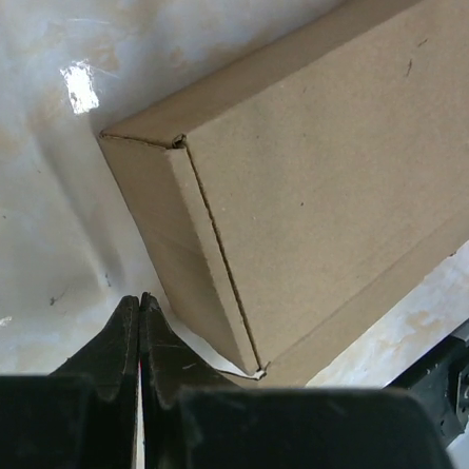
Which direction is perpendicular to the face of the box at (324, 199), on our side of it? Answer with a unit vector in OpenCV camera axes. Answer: (0.63, 0.23, -0.74)
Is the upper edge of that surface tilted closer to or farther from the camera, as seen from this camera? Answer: Closer
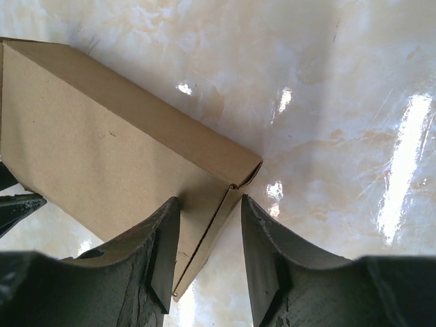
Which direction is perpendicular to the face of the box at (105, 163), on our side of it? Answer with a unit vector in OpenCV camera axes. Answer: (-0.40, 0.27, -0.88)
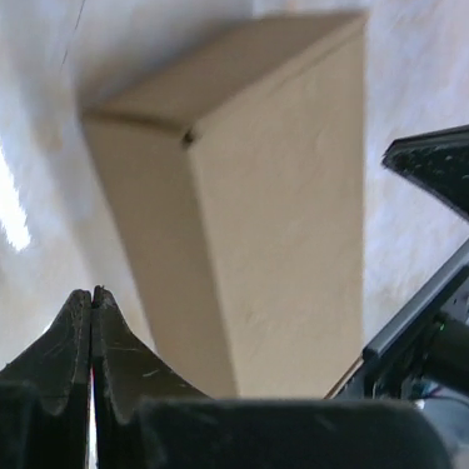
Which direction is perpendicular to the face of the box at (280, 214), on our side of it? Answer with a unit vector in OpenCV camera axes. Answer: (0.78, 0.29, -0.56)
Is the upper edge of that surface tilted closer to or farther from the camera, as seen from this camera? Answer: Closer
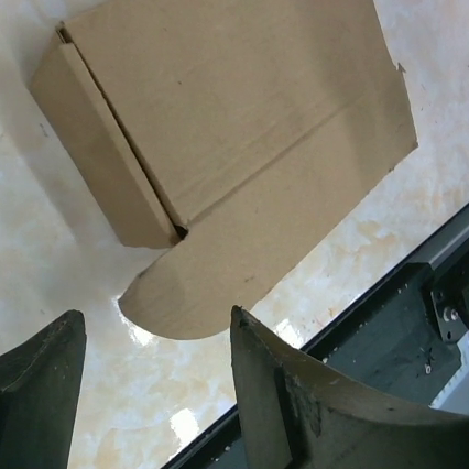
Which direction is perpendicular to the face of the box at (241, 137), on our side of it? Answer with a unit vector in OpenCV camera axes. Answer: (0.62, -0.06, -0.78)
